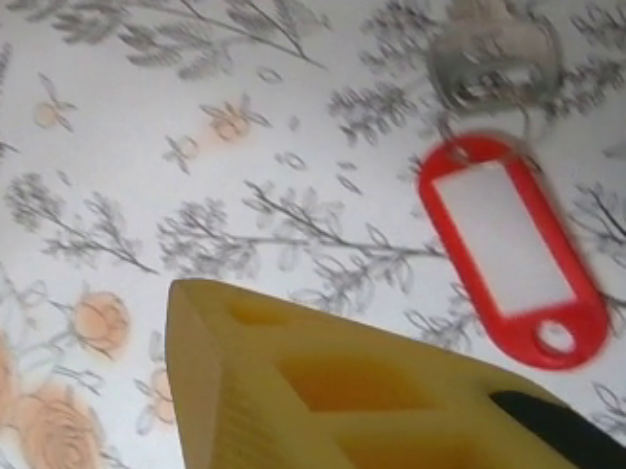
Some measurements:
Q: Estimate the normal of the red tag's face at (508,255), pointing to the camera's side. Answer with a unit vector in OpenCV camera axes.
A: [-0.30, 0.04, -0.95]
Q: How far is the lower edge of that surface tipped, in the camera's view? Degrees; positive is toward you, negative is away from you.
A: -3
